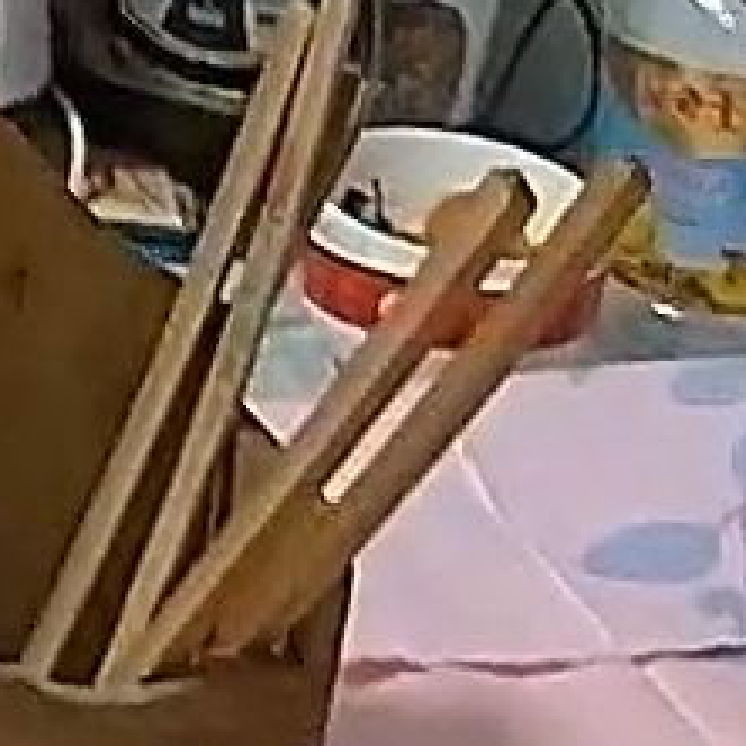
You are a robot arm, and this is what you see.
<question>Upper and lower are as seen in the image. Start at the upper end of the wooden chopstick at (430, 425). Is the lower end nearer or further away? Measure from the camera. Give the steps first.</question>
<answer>Ends: lower (207, 670); upper (638, 169)
Axis, upper to lower (right, down, forward): (-0.54, 0.62, 0.57)
Result: further away</answer>
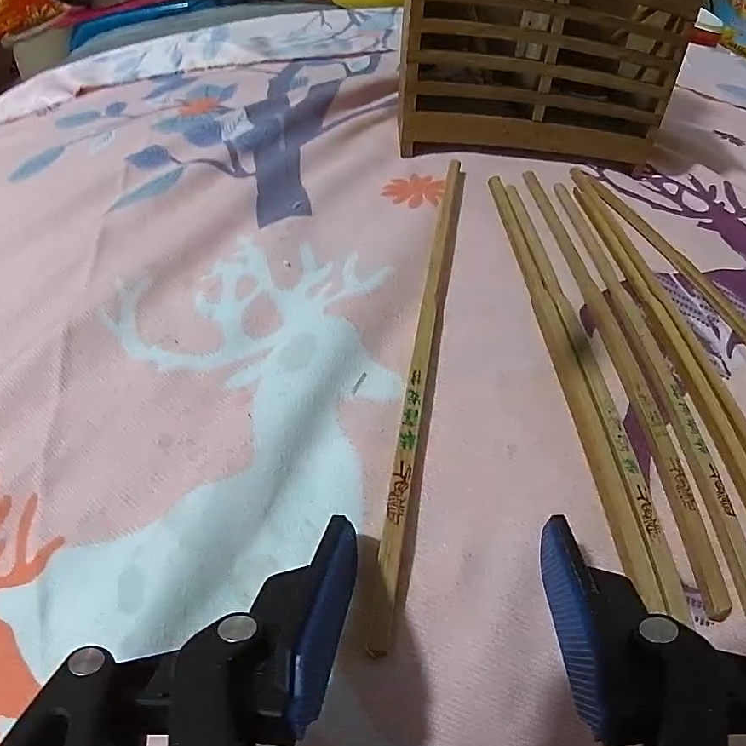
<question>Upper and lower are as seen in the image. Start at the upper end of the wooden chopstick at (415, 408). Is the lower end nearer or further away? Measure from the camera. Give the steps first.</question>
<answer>Ends: lower (378, 656); upper (458, 160)
Axis, upper to lower (right, down, forward): (-0.18, 0.77, -0.61)
Result: nearer</answer>
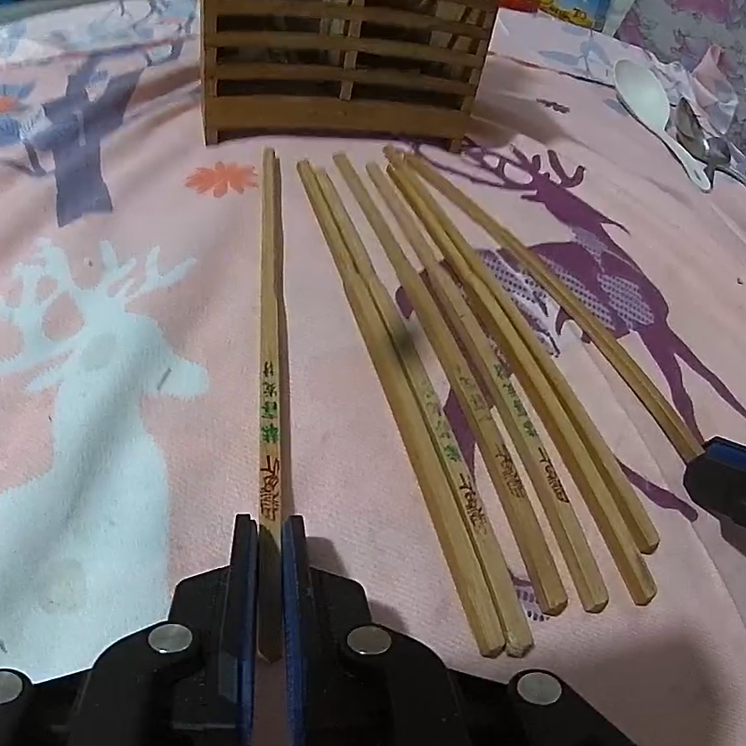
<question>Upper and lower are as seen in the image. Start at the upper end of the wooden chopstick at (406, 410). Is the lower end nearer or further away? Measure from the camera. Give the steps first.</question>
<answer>Ends: lower (496, 664); upper (296, 163)
Axis, upper to lower (right, down, forward): (0.30, 0.77, -0.56)
Result: nearer</answer>
